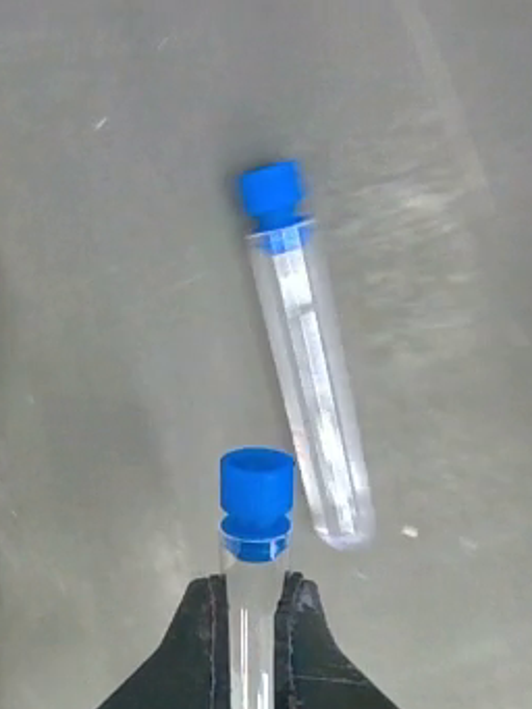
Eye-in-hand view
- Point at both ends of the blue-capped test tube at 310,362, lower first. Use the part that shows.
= 351,547 and 265,165
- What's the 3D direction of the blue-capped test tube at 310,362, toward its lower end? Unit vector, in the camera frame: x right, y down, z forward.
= (0.24, 0.95, 0.21)
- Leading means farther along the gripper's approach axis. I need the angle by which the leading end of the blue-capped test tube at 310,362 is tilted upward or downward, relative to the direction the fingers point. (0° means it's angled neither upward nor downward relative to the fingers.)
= 63 degrees upward.
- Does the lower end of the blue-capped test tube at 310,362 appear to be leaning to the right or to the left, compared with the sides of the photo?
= To the right.
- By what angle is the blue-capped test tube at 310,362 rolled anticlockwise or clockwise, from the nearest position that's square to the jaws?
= 15 degrees anticlockwise.
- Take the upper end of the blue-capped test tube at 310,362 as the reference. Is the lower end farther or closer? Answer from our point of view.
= Farther.
